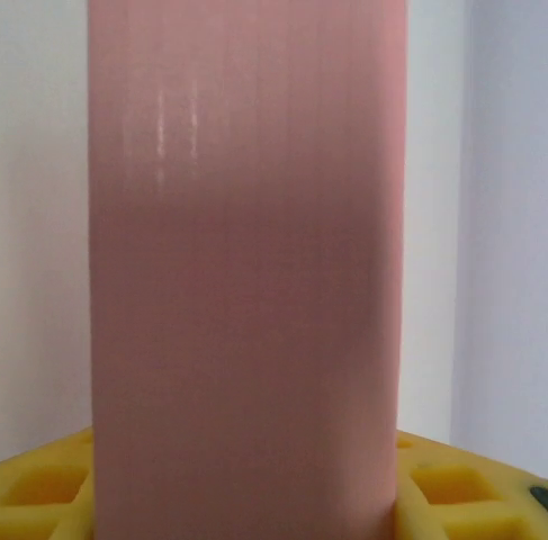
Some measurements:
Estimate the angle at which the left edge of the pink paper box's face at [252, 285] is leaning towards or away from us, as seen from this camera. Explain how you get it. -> Normal (right, down, forward): (0.14, 0.07, -0.99)
Result: towards by 6°
